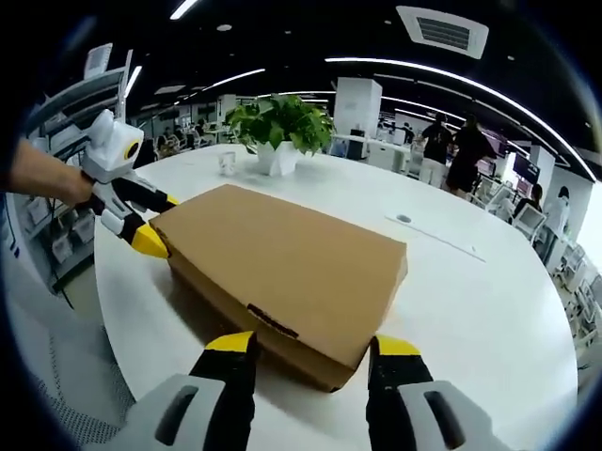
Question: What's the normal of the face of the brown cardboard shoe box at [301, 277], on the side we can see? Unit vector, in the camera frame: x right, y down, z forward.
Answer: (0.01, -0.86, -0.51)

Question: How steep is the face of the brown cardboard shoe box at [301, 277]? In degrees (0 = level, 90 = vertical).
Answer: 2 degrees.

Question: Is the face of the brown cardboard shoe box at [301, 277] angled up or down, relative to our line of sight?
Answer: Up.

